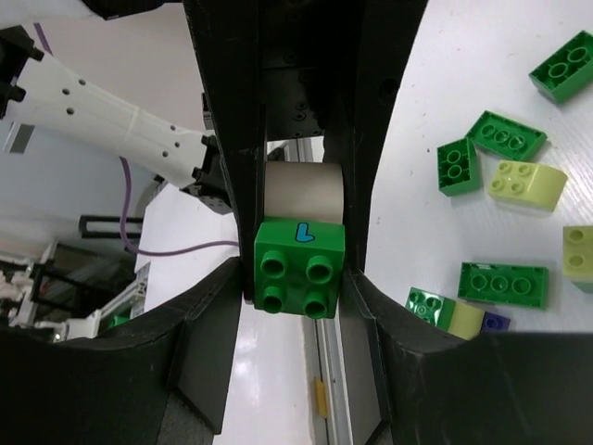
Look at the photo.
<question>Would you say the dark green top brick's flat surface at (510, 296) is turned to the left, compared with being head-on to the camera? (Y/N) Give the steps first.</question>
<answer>Normal (right, down, forward): [-0.71, -0.34, -0.61]
Result: Y</answer>
